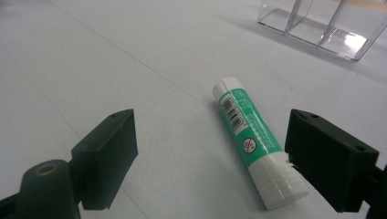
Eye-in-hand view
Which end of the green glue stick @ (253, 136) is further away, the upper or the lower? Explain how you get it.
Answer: Ends: lower (289, 203); upper (222, 80)
Axis, upper to lower (right, down, forward): (0.28, 0.76, -0.59)
Result: The upper end
